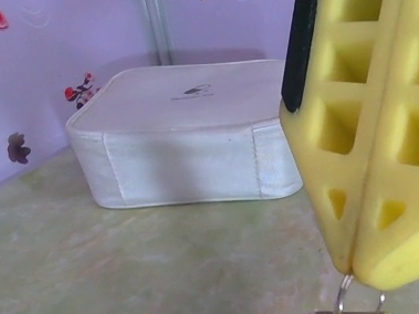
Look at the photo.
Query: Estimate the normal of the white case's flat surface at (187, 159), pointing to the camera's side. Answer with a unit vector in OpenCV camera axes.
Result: x=-0.16, y=0.42, z=-0.89
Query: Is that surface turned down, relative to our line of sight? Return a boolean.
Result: true
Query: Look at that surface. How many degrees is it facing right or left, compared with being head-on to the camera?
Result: left by 13°
